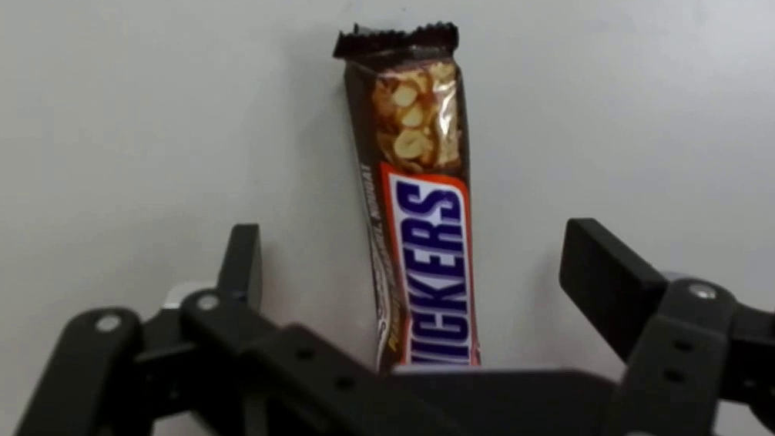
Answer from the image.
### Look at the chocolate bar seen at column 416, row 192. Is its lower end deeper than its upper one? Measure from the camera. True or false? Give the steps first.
Ends: lower column 433, row 370; upper column 399, row 18
Axis, upper to lower (right, down, forward): [0.10, 0.95, 0.30]
Result: True.

